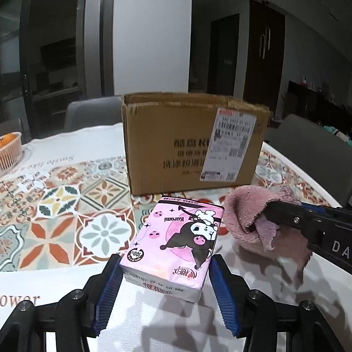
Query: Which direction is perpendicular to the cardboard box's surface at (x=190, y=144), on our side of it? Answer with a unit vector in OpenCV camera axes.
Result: x=0.25, y=0.53, z=-0.81
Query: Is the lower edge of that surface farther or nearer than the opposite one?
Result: Farther.
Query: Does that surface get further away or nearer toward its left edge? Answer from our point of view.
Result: Nearer.
